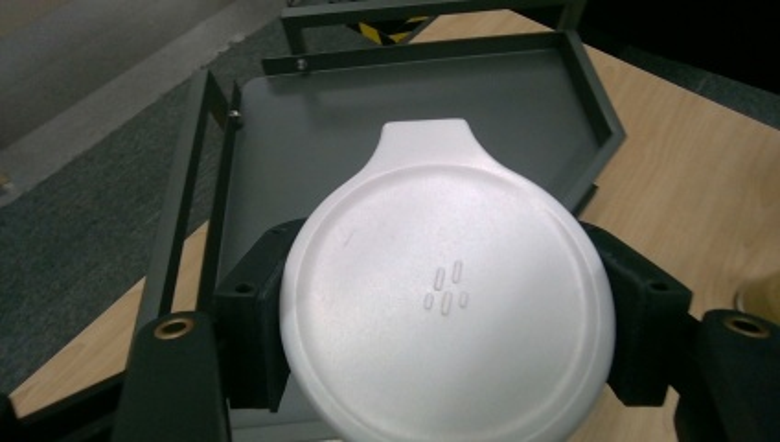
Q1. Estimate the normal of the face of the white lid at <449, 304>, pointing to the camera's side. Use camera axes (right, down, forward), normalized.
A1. [-0.05, -0.42, -0.91]

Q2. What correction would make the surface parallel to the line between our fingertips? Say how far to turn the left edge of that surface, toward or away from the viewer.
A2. Turn it toward the viewer by 3°.

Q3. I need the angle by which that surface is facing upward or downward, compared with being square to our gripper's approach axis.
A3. Up by 42°.

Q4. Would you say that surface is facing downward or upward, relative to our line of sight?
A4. Up.

